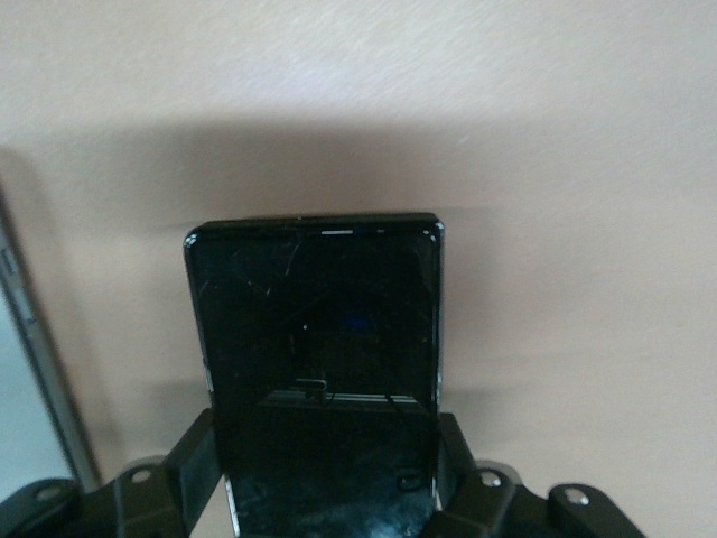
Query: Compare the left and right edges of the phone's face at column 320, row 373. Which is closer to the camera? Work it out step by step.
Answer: Normal (right, down, forward): x=-0.07, y=0.27, z=-0.96
Result: right
